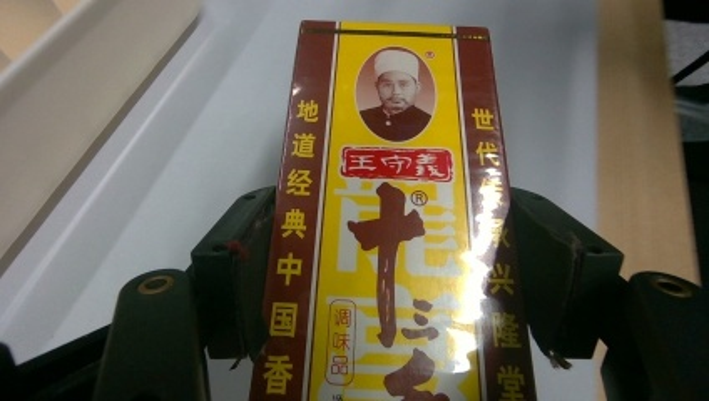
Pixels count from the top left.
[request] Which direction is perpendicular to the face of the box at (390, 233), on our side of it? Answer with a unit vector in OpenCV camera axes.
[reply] [0.02, -0.39, -0.92]
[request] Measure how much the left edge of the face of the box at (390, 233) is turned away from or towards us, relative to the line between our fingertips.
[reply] 1 degree towards.
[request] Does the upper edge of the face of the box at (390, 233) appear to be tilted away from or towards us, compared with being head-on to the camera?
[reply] Away.
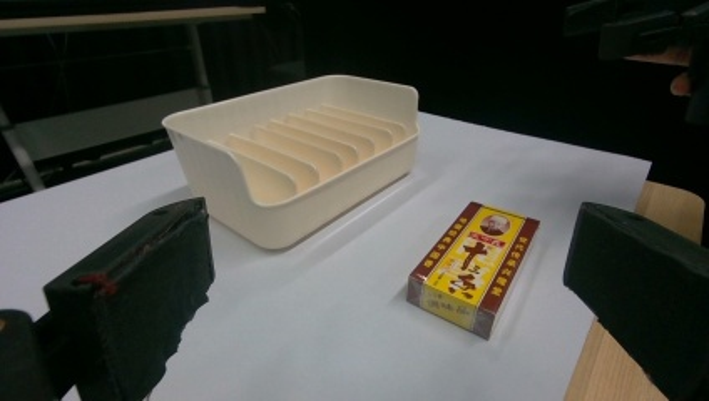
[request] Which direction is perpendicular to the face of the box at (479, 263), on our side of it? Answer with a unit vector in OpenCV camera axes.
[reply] [-0.01, -0.86, -0.52]
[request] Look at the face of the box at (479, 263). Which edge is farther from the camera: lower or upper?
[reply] Upper.
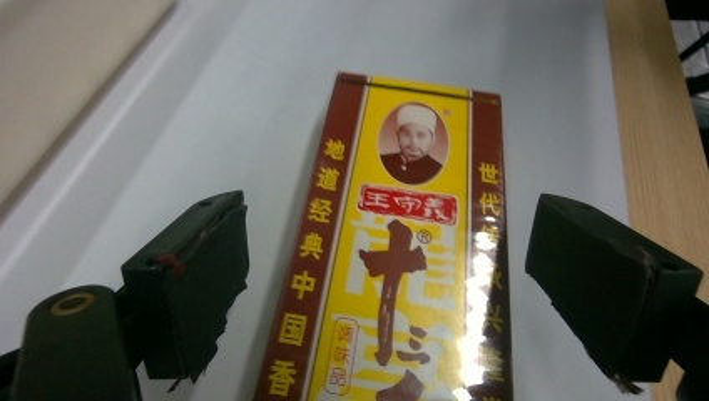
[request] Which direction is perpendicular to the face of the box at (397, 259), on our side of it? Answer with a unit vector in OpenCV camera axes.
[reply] [0.03, -0.49, -0.87]
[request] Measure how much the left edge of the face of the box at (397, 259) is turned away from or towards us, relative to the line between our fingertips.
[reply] 2 degrees towards.
